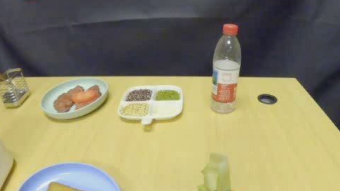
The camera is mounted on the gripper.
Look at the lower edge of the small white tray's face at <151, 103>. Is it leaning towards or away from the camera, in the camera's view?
towards

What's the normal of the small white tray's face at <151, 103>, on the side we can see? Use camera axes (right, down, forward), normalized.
(-0.06, -0.84, -0.53)

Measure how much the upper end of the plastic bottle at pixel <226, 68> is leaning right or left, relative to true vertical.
right by 1 degree

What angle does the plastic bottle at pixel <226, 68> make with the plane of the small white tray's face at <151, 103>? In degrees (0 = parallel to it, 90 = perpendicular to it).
82 degrees

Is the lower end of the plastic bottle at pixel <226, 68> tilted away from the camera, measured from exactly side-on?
yep

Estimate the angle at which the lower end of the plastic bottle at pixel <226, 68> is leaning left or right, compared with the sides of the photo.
left by 6 degrees

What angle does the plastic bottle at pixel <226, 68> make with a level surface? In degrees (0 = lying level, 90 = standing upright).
86 degrees

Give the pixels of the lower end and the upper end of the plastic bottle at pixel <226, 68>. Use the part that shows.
<221, 112> and <230, 23>

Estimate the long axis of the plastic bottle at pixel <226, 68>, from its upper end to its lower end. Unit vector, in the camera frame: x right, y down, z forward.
(0.02, 0.91, 0.42)

